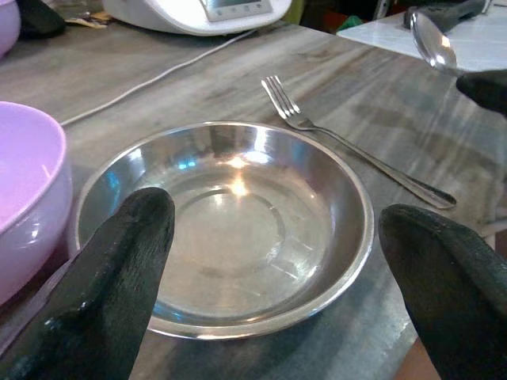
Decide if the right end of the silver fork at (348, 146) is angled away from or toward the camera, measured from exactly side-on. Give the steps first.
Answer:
Ends: right (452, 208); left (255, 91)
Axis, left to right (right, down, forward): (0.63, 0.54, -0.55)
Result: Toward
